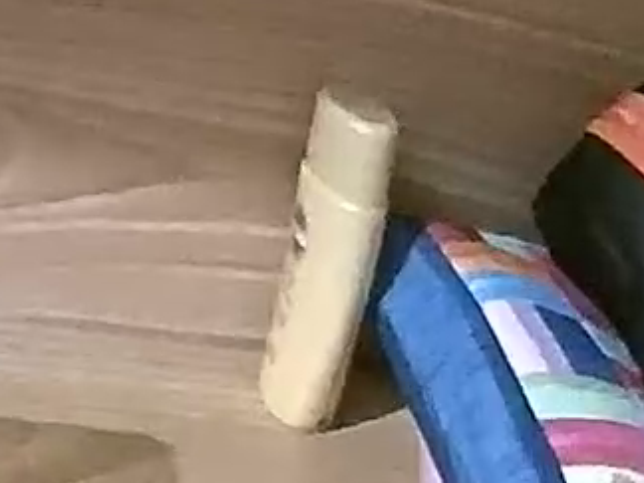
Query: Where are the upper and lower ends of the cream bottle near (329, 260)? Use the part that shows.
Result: (357, 93) and (292, 426)
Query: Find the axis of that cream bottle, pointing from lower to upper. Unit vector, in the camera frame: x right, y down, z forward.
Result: (0.20, -0.91, -0.36)
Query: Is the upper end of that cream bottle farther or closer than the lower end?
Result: Closer.
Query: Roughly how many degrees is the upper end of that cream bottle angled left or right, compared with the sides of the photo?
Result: 11° right.
